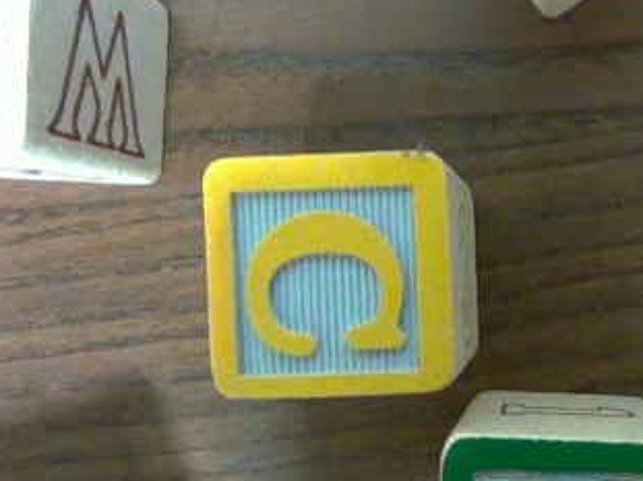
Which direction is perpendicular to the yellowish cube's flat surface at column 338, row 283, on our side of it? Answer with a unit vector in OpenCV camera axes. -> x=-0.32, y=-0.04, z=-0.95
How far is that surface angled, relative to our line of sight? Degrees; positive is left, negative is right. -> 17
